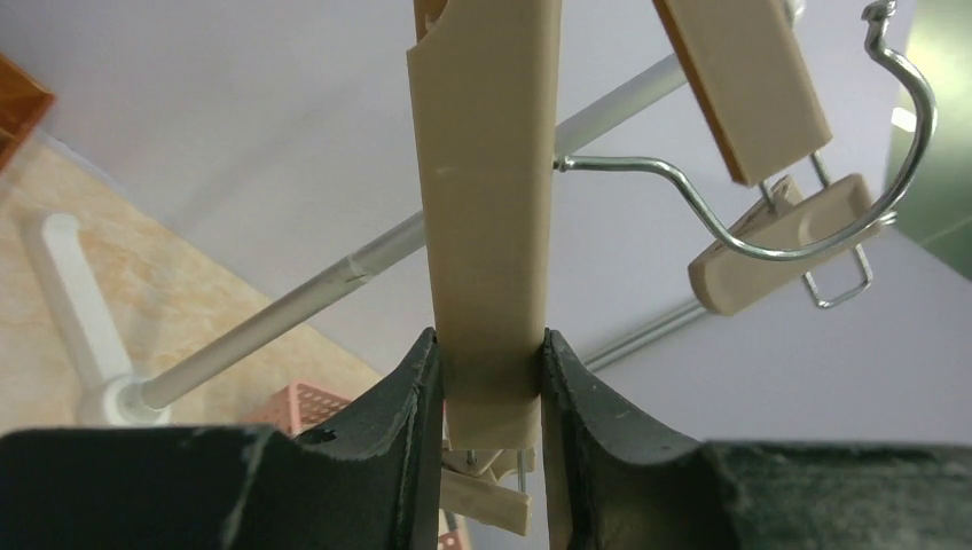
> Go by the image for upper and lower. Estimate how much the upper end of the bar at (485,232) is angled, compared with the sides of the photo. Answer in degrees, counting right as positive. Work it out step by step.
Ends: upper (477,0); lower (492,449)
Result: -2
